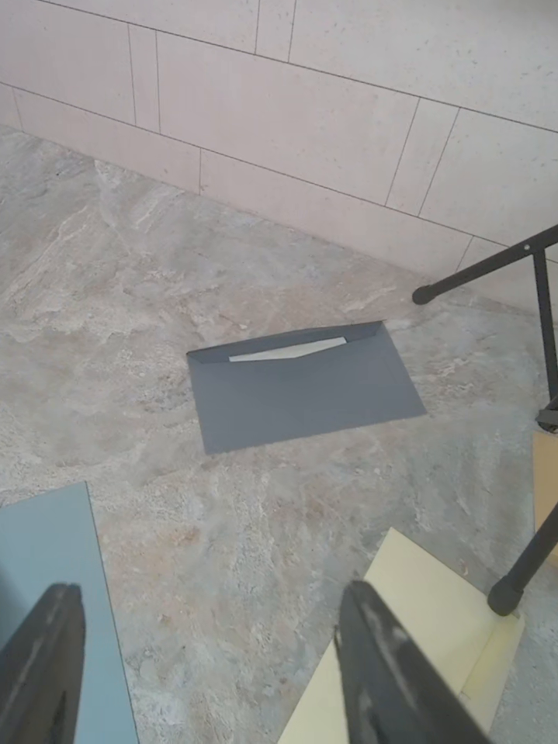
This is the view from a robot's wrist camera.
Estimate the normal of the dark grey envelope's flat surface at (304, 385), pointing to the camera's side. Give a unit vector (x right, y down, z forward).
[0.11, -0.56, -0.82]
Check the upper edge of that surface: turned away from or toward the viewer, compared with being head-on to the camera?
Away.
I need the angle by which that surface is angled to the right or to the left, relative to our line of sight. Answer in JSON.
{"direction": "right", "degrees": 10}
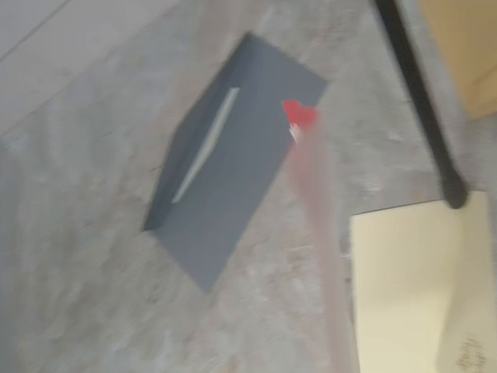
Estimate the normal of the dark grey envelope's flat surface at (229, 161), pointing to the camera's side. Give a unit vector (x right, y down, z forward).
[-0.64, -0.23, -0.74]
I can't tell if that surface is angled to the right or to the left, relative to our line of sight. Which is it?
Left.
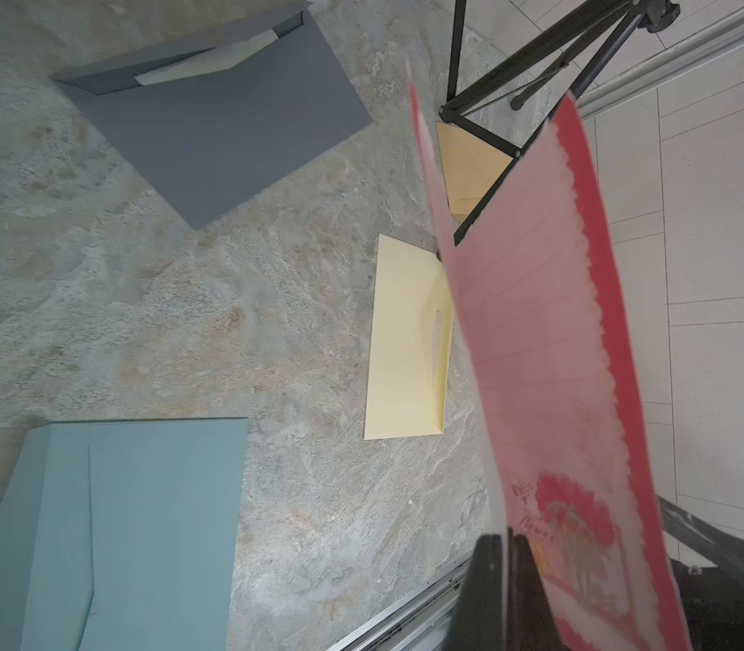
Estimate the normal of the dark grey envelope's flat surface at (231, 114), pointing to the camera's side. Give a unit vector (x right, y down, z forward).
[0.49, -0.02, -0.87]
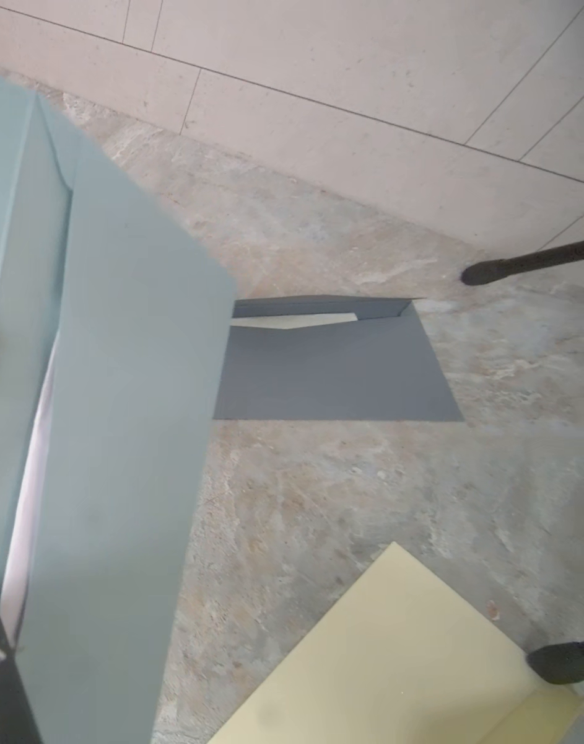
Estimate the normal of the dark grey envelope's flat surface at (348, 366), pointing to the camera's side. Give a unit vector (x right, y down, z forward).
[0.42, -0.48, -0.77]
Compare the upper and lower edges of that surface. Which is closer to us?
The lower edge.
